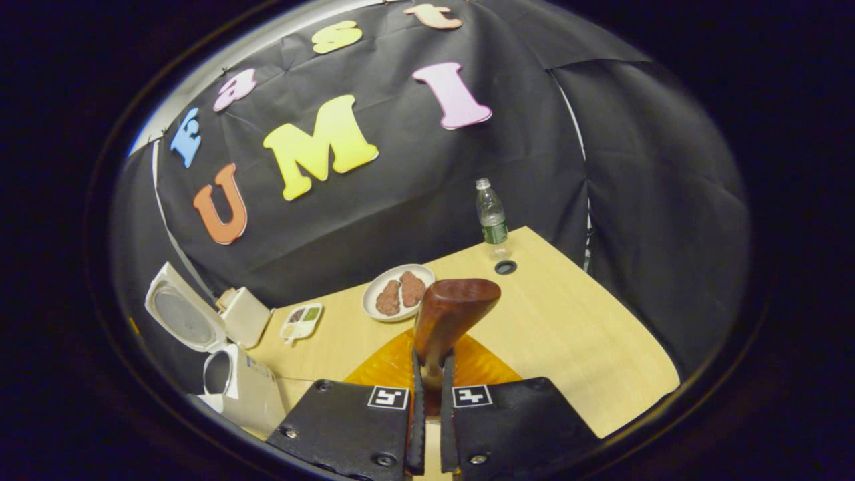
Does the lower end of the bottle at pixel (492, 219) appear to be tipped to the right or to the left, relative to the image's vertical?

To the right.

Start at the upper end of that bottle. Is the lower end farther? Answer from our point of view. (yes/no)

Yes.

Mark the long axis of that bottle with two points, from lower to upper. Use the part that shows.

(500, 260) and (481, 178)

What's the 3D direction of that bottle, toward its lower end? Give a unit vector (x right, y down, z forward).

[0.28, 0.91, 0.31]

